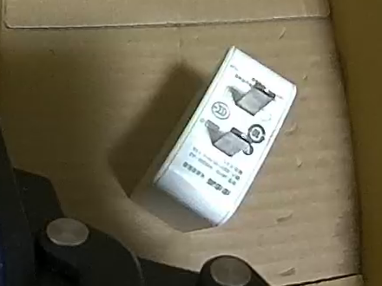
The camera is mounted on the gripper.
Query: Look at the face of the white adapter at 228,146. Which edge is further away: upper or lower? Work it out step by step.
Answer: Normal (right, down, forward): x=0.37, y=-0.15, z=-0.91
Result: upper
